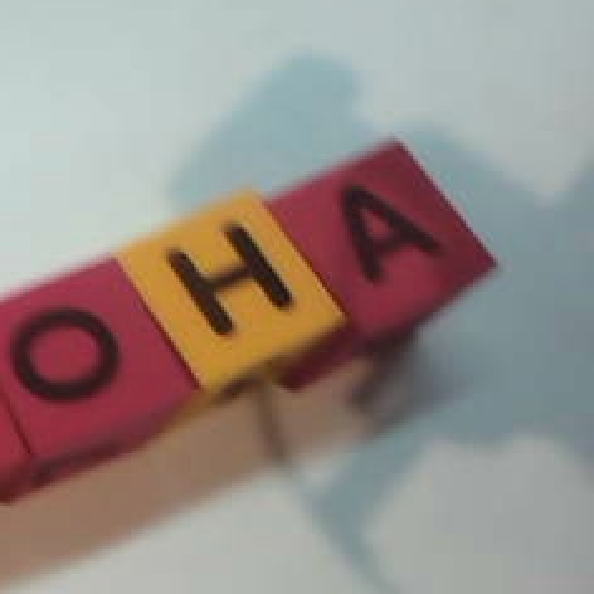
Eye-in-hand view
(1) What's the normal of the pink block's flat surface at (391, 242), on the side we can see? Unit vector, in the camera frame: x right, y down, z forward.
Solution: (0.37, -0.40, -0.84)
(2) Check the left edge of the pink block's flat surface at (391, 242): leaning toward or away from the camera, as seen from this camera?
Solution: Toward
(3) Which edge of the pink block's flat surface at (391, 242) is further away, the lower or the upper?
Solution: Upper
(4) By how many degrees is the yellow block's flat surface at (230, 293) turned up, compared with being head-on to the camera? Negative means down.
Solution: 28
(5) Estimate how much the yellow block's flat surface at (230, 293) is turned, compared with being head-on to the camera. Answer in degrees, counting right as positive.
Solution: 18
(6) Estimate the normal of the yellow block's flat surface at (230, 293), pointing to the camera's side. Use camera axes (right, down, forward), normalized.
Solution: (0.32, -0.44, -0.84)
